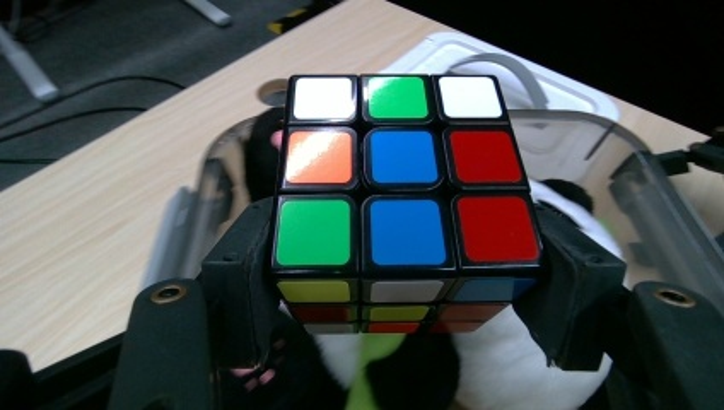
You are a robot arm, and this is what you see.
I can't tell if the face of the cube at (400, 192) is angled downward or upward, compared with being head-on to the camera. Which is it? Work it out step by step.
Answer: Normal (right, down, forward): x=-0.01, y=-0.47, z=-0.88
Result: Up.
